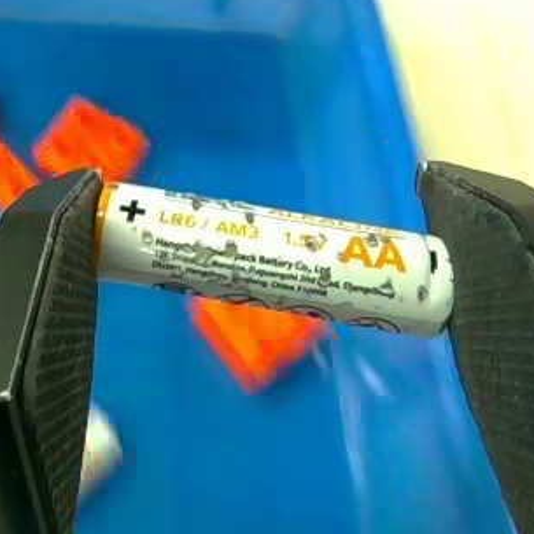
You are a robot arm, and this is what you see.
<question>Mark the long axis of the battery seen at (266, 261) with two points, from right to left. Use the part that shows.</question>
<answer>(453, 297) and (94, 226)</answer>
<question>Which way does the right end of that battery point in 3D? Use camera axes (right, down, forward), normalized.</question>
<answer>[0.98, 0.18, 0.04]</answer>
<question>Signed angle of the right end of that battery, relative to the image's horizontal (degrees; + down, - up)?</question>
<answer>11</answer>
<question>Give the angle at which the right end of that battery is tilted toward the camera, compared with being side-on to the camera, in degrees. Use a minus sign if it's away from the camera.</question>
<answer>-3</answer>
